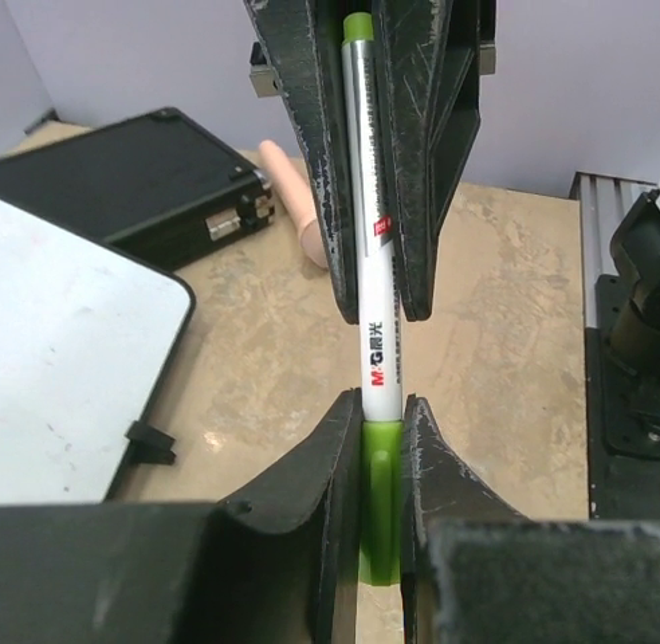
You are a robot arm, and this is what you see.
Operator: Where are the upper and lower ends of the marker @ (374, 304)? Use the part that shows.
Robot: (358, 12) and (390, 584)
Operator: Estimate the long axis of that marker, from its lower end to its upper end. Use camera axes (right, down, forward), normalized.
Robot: x=-0.05, y=-1.00, z=0.06
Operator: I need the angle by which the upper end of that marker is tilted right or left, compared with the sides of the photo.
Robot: Left by 3 deg.
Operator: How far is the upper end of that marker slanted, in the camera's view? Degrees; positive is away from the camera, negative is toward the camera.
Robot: 7
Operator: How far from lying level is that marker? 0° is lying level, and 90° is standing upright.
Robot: 40 deg.
